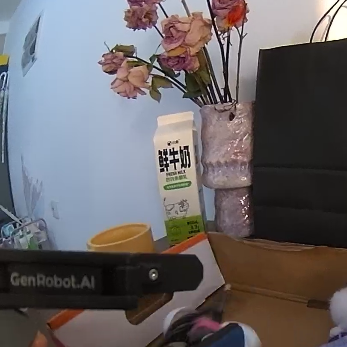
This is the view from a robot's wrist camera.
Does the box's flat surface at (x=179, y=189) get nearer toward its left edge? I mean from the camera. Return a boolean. False
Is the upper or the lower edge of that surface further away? Lower
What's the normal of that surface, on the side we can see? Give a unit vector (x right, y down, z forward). x=-0.19, y=0.10, z=-0.98
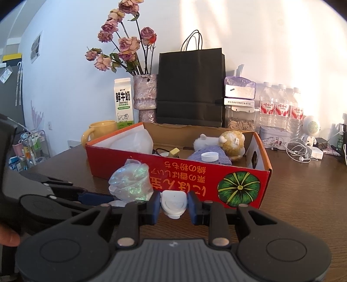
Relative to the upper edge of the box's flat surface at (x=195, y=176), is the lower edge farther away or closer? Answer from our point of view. Farther away
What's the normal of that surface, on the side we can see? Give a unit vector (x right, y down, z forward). x=-0.36, y=0.32, z=-0.88
